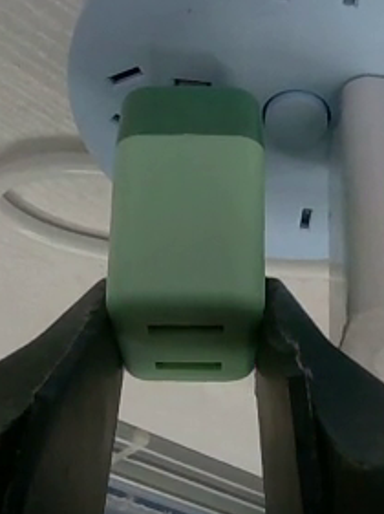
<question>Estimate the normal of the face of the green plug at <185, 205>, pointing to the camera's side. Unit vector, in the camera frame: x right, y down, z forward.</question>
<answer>x=-0.06, y=-0.31, z=-0.95</answer>
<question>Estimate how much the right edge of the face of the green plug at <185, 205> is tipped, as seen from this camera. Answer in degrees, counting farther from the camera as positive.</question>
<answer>-4</answer>
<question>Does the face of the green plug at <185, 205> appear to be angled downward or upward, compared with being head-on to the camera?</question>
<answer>Upward.</answer>
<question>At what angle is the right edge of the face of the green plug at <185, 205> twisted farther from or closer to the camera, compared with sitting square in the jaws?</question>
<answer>Closer to the camera by 2°.</answer>
